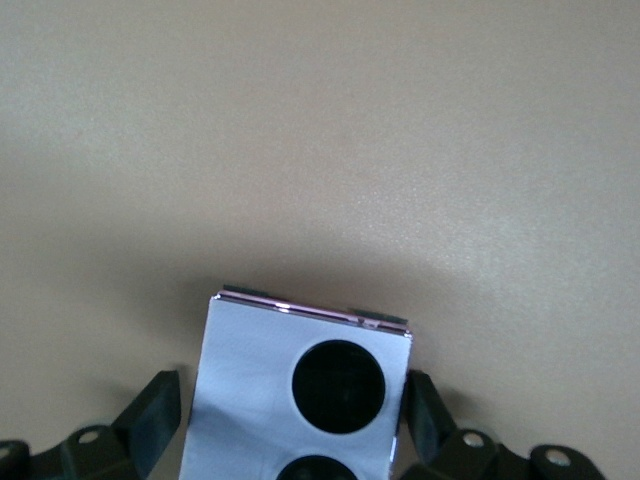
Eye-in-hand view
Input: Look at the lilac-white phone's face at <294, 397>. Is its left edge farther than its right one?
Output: Yep.
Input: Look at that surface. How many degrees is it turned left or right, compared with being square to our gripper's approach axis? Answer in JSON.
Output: {"direction": "left", "degrees": 6}
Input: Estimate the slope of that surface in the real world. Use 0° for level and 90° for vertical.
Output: 1 deg.
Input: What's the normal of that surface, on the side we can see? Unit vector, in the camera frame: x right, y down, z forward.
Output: x=-0.10, y=-0.05, z=-0.99
